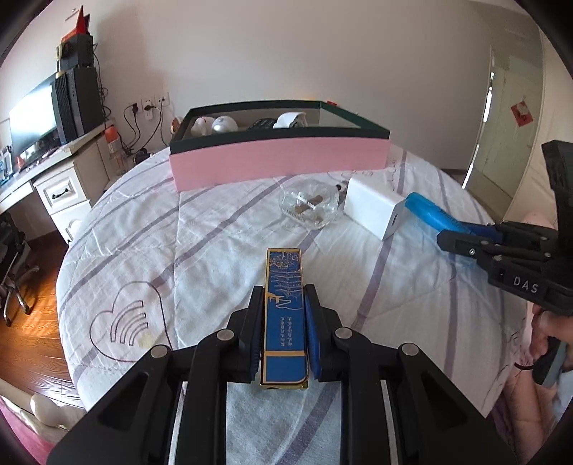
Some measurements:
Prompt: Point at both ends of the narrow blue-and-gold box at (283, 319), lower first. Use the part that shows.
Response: (280, 388) and (285, 248)

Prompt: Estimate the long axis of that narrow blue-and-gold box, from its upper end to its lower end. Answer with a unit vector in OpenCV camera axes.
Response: (-0.02, 0.59, -0.80)

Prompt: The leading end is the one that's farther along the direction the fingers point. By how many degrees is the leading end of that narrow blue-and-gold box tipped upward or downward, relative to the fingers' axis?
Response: Up by 22 degrees

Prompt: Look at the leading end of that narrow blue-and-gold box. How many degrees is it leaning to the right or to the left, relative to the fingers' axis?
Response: Right by 3 degrees

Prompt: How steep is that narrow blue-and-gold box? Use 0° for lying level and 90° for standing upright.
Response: 5 degrees

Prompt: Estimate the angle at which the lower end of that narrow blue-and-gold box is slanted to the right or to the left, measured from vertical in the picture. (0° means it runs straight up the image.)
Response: Left by 2 degrees

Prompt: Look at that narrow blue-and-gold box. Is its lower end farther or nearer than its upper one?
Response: Nearer

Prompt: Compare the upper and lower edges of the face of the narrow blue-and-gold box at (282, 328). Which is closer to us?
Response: Lower

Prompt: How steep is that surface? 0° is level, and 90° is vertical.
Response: 5 degrees

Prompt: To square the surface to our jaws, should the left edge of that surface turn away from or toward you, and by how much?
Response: 0 degrees

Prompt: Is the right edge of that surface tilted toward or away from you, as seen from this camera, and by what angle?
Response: Away by 1 degree

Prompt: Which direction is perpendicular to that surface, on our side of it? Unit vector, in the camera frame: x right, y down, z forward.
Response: (0.03, -0.80, -0.59)

